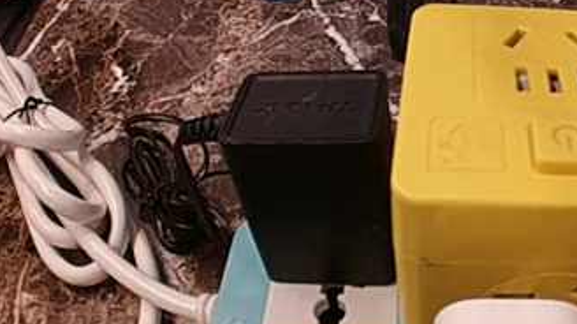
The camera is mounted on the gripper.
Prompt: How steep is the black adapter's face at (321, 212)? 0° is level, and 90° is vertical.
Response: 88°.

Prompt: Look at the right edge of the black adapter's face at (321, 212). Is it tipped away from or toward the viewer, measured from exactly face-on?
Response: Toward.

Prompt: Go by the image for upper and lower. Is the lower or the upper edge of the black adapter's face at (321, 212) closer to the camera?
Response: Upper.

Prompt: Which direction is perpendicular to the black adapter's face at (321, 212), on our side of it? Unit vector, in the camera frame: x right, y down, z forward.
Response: [-0.20, 0.65, -0.73]

